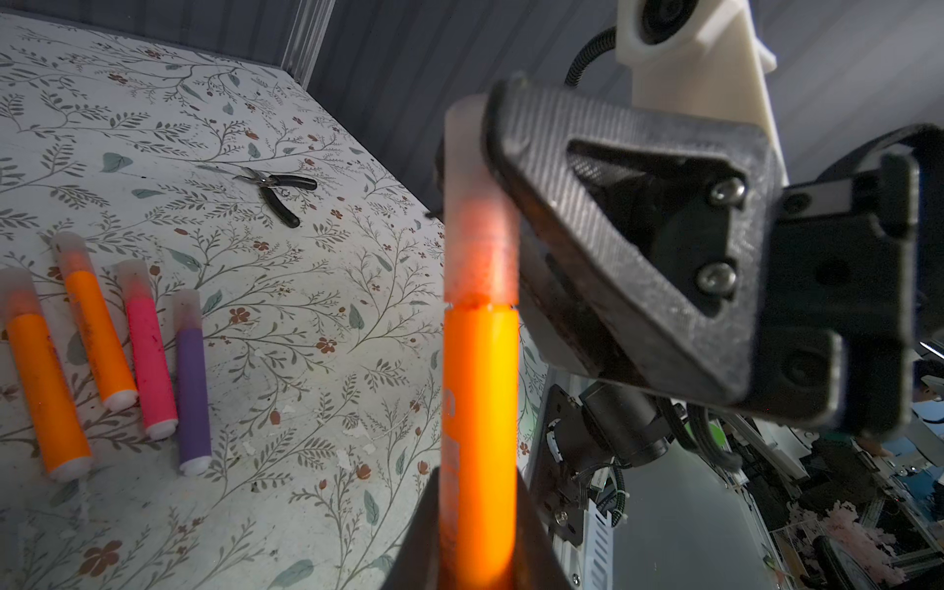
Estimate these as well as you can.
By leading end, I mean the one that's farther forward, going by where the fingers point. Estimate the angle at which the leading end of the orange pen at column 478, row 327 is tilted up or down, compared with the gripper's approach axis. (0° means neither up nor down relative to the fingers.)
61° up
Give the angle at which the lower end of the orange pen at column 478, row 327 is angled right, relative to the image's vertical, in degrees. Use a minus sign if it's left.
1
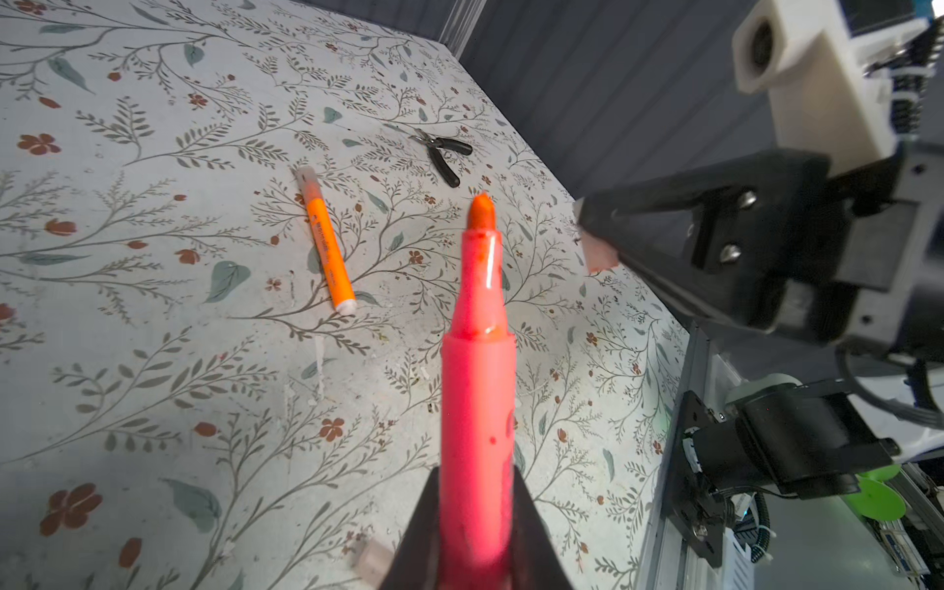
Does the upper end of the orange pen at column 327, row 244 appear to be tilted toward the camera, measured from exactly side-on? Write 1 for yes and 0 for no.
0
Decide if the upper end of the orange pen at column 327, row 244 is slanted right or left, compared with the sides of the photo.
left
